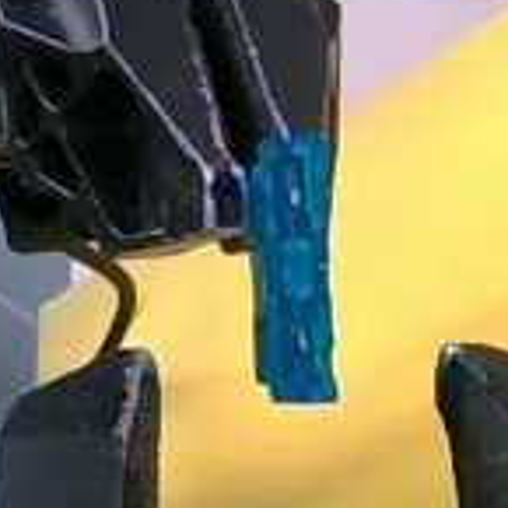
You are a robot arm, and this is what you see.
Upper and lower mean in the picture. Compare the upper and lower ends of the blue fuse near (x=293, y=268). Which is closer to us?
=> The lower end.
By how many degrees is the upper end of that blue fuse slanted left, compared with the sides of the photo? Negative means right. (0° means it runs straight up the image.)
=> 1
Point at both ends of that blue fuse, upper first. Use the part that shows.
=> (x=289, y=135) and (x=296, y=401)
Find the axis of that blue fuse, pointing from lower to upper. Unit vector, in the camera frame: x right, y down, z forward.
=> (-0.01, -0.87, 0.50)
